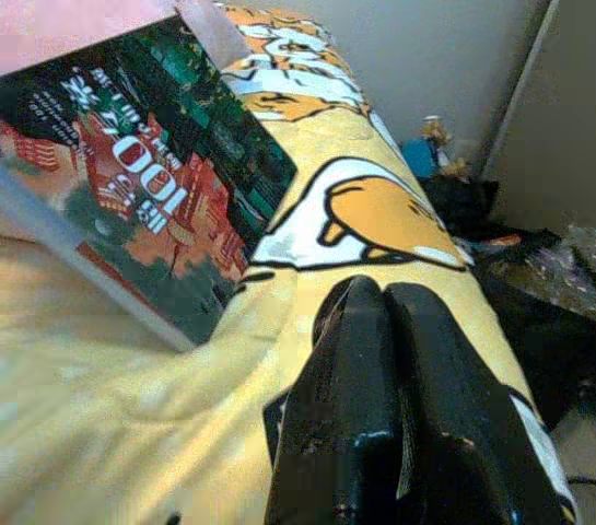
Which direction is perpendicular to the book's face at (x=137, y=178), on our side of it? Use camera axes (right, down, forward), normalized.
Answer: [0.78, -0.38, -0.50]
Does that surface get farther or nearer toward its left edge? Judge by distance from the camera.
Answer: Nearer.
